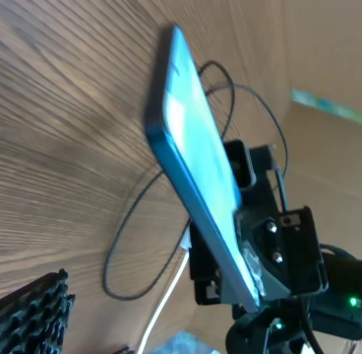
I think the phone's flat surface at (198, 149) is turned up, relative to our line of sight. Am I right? yes
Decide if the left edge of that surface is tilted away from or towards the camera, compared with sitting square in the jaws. towards
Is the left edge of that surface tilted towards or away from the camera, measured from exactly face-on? towards
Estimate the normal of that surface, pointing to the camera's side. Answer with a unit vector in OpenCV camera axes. [0.93, -0.19, -0.30]
